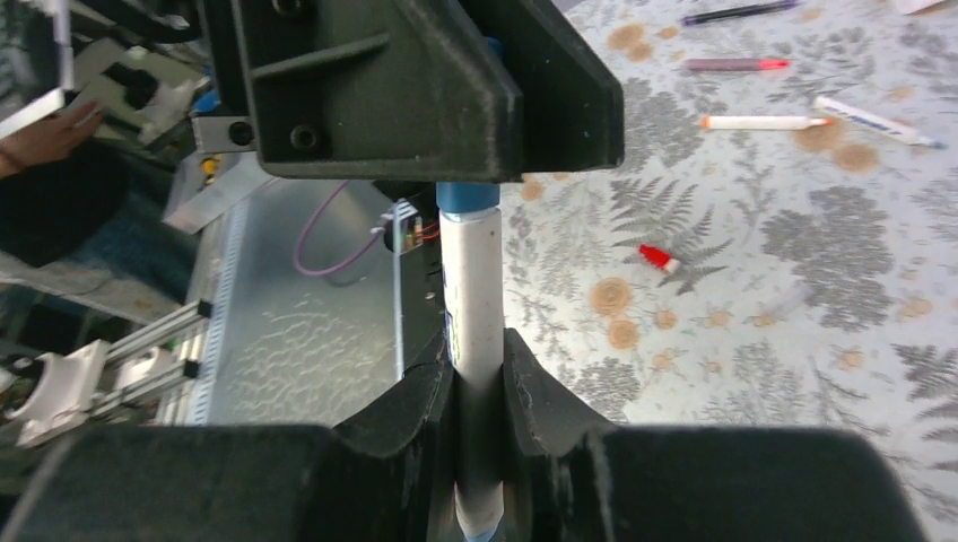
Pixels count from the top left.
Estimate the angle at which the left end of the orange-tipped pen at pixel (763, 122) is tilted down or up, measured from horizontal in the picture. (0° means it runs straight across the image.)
0°
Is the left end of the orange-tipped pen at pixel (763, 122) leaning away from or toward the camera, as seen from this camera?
away
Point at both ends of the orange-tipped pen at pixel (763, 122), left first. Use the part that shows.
(701, 123) and (832, 122)
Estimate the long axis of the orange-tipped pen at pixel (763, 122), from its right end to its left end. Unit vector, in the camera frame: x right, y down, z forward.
x=-0.78, y=-0.17, z=0.60
